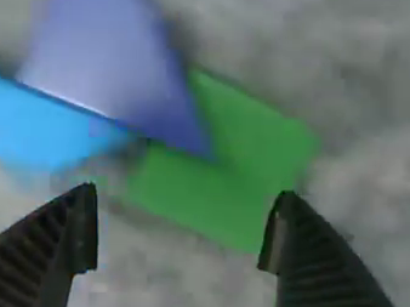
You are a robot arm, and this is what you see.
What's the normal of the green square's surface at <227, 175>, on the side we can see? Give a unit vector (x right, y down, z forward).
x=0.14, y=0.34, z=-0.93
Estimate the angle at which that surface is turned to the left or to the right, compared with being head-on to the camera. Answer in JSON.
{"direction": "right", "degrees": 11}
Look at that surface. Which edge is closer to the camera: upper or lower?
the upper edge
